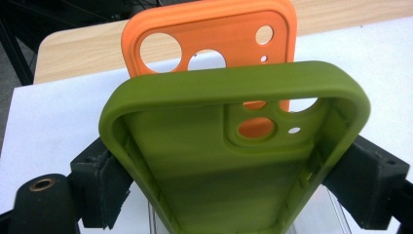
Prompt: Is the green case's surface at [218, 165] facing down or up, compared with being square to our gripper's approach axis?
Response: down

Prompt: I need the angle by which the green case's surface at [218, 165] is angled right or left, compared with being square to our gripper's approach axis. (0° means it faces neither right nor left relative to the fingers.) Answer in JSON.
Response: {"direction": "right", "degrees": 4}

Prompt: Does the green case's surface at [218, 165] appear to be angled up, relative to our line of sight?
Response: no

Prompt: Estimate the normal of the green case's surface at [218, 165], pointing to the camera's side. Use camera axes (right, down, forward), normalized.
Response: (0.07, 0.64, -0.76)

